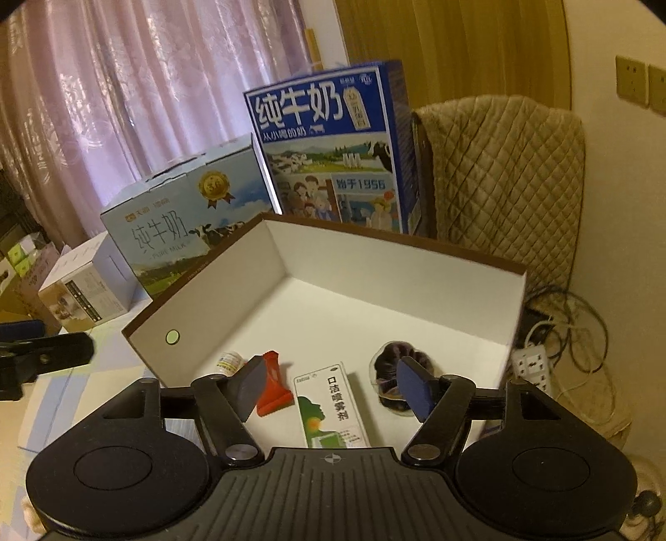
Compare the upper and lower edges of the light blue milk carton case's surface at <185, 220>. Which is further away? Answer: the lower edge
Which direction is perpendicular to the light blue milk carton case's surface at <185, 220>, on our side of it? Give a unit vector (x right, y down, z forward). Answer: (0.23, 0.57, -0.79)
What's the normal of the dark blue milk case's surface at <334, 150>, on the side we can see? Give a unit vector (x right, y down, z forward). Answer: (-0.42, 0.63, -0.65)
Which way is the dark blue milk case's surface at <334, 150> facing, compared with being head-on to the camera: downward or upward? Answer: downward
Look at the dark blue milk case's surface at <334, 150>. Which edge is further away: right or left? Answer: the left edge
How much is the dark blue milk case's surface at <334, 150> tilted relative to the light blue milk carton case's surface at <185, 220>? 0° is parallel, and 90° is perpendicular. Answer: 39 degrees
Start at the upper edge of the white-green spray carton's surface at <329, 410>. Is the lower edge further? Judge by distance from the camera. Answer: no
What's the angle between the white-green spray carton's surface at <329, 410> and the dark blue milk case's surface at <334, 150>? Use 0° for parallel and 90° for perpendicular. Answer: 90 degrees
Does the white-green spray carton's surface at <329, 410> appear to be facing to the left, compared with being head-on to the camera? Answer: yes
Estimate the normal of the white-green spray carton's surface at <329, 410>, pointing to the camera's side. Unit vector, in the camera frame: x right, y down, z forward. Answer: (-0.23, -0.77, -0.60)
